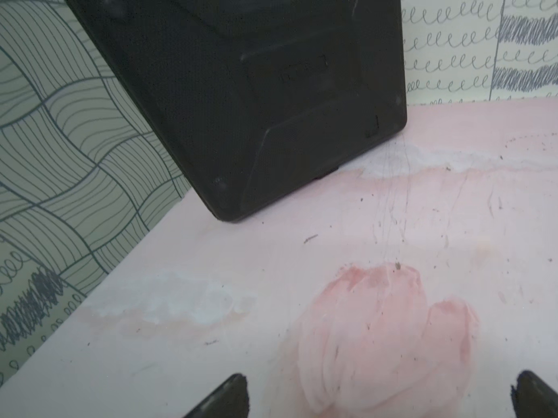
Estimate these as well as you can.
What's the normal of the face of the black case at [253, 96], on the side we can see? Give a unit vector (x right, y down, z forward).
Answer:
[0.37, 0.44, -0.81]
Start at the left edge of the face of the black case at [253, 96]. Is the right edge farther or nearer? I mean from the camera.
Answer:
Farther
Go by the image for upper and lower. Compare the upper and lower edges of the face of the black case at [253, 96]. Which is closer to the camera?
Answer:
Upper
